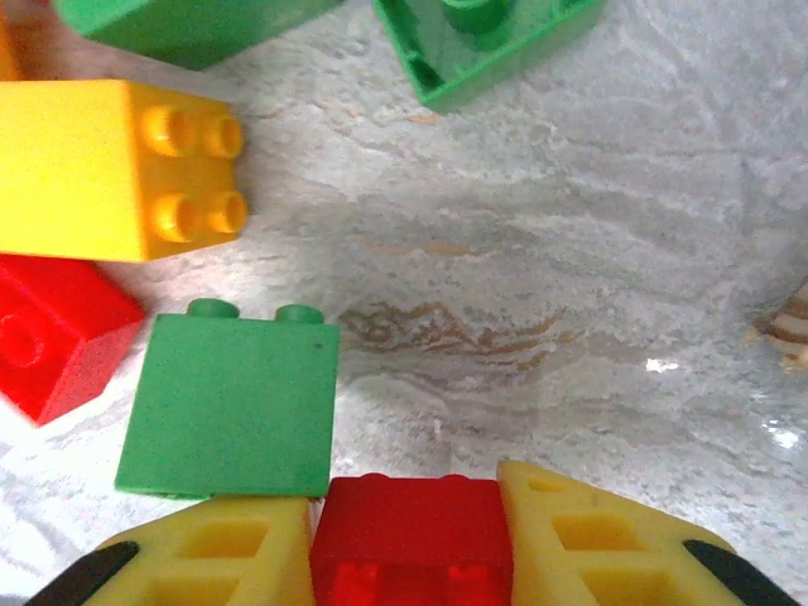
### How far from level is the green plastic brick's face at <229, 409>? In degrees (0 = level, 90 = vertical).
41°.

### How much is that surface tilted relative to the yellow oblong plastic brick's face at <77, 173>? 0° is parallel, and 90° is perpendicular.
39°.

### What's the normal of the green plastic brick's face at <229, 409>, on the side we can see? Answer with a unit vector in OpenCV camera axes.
[0.13, -0.33, -0.93]

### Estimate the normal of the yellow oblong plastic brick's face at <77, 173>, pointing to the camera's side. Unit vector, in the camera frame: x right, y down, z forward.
[-0.22, 0.24, -0.94]

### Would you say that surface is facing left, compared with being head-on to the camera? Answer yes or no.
Yes.

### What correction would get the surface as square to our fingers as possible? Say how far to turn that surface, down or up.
Turn it down by 11°.

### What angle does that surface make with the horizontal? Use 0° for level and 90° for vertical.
1°.

